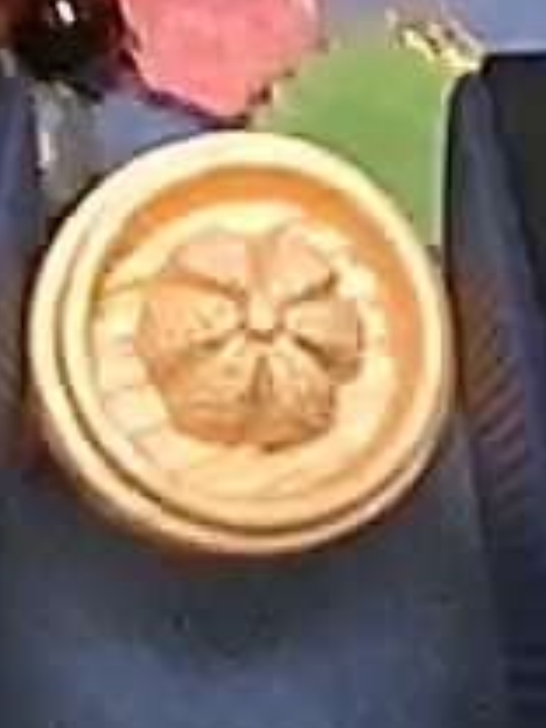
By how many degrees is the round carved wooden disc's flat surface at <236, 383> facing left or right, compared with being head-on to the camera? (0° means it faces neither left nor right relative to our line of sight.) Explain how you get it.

Normal (right, down, forward): x=0.04, y=-0.15, z=-0.99
Result: 2° right.

